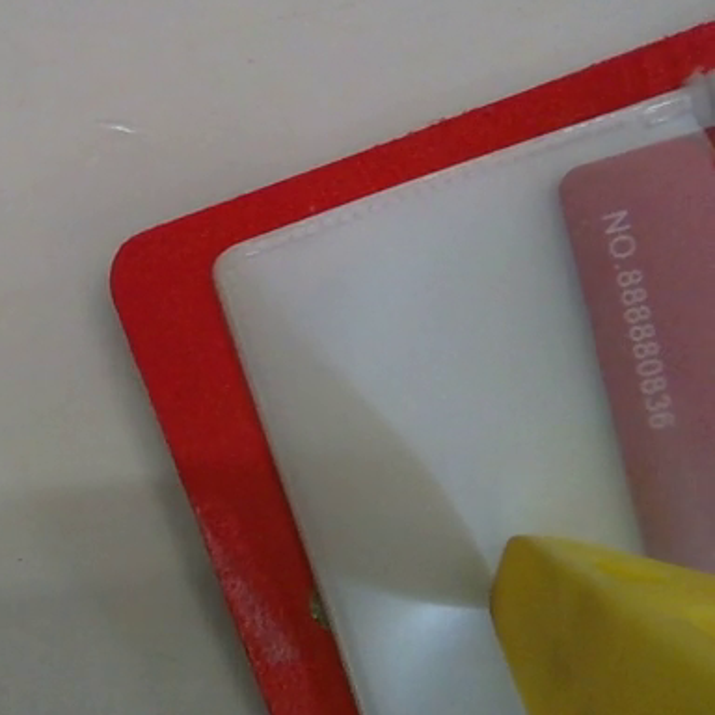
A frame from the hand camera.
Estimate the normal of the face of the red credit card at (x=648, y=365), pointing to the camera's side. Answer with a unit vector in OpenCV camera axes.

(-0.02, 0.21, -0.98)

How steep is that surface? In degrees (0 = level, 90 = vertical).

17 degrees

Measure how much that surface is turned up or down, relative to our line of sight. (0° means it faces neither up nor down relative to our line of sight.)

down by 13 degrees

